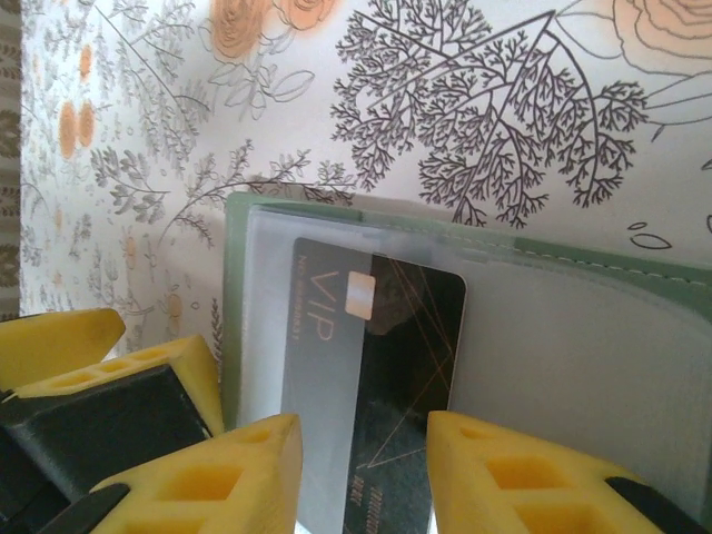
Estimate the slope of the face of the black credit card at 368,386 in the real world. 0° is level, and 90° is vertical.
1 degree

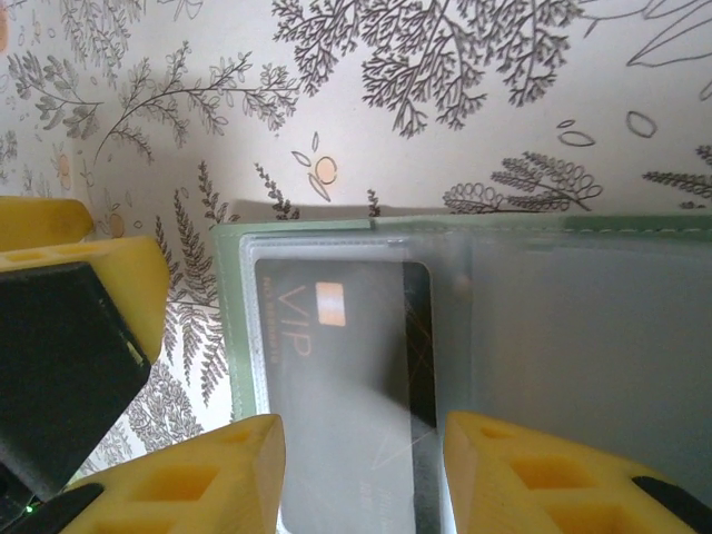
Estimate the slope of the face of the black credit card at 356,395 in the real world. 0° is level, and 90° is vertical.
2 degrees

